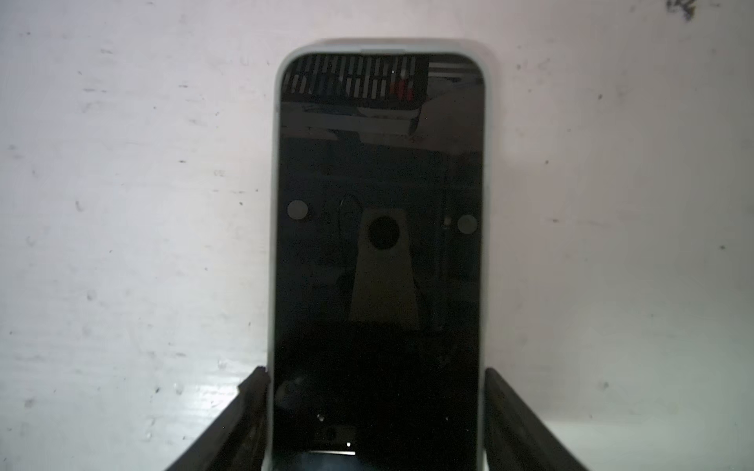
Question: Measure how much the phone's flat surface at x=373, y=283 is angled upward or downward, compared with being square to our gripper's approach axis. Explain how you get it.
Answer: Normal (right, down, forward): [-0.01, -0.01, -1.00]
Fingers: [-0.01, -0.46, 0.89]
Result: Upward by 28°.

